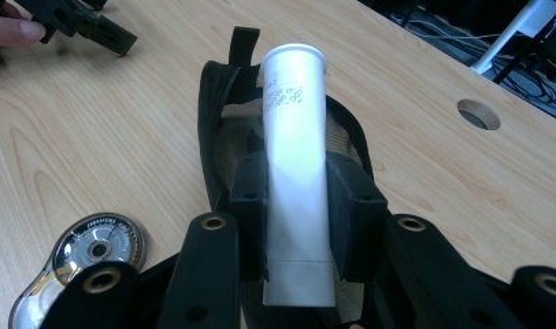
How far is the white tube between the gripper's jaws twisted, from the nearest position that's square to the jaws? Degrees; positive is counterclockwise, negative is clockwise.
0
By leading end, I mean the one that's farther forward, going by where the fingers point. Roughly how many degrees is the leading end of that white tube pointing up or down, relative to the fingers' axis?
up by 56°
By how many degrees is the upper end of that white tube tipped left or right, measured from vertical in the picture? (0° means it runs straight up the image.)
left by 1°
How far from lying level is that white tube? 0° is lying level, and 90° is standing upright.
20°
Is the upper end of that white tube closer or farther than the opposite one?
farther
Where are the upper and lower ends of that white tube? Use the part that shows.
(293, 44) and (299, 305)
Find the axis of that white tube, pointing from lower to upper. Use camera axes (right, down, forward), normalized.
x=0.00, y=-0.96, z=0.28
